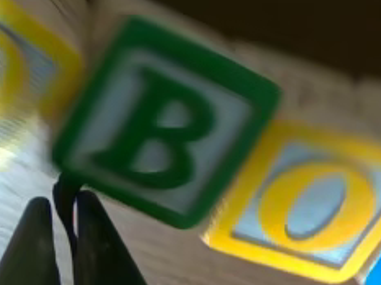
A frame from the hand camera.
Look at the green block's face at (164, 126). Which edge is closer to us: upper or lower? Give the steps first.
Normal (right, down, forward): [0.24, 0.43, -0.87]
Result: Upper.
